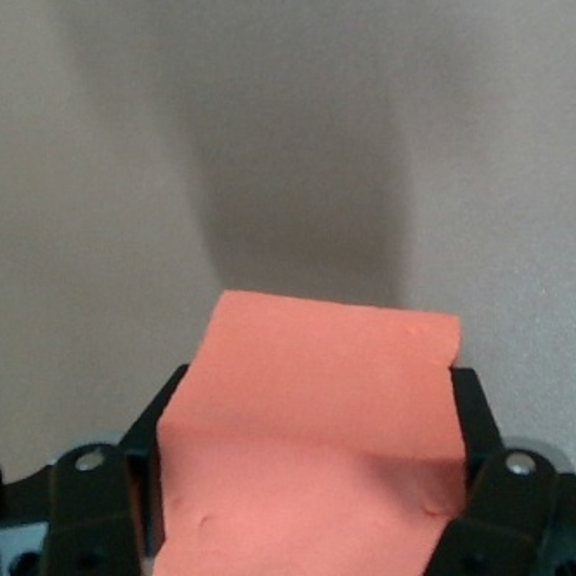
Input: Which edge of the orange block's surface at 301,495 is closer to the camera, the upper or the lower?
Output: upper
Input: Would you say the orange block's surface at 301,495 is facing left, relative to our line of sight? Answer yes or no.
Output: yes
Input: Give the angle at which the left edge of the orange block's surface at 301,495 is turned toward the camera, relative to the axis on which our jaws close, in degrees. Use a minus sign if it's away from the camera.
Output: -4
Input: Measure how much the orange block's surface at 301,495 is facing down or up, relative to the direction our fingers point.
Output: 6° down
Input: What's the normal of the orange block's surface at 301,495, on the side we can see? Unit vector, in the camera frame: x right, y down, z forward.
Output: (-0.19, 0.36, -0.92)
